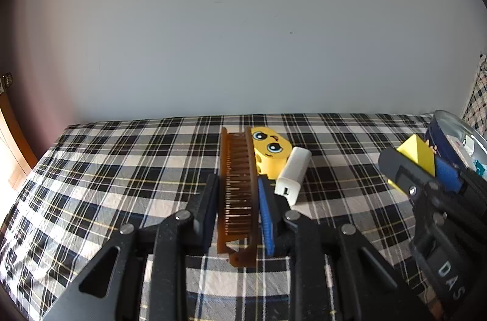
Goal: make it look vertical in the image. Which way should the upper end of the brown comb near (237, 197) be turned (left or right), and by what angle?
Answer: turn it left by 1°
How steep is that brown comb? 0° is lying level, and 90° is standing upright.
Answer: 18°
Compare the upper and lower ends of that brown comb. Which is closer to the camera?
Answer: the lower end
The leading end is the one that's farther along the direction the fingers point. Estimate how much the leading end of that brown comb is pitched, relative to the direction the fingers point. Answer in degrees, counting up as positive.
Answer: 38
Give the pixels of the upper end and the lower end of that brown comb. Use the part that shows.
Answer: (239, 127) and (236, 267)
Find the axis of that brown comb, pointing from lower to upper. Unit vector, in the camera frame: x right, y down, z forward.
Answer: [0.00, -0.88, 0.48]
